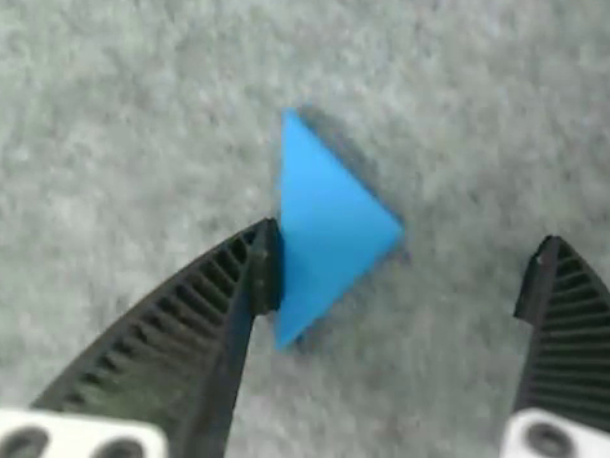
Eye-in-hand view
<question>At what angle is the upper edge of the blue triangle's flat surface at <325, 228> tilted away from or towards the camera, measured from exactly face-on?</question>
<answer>towards the camera by 8°</answer>
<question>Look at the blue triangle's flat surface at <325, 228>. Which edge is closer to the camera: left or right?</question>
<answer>the right edge</answer>
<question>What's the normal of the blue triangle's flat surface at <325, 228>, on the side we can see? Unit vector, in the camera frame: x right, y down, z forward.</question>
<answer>x=-0.19, y=0.13, z=-0.97</answer>
